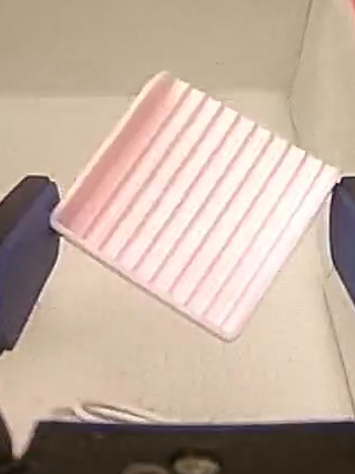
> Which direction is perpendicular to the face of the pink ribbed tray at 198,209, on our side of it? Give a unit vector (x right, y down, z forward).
x=0.06, y=-0.25, z=-0.97
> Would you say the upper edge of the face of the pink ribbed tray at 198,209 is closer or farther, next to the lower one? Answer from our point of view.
farther
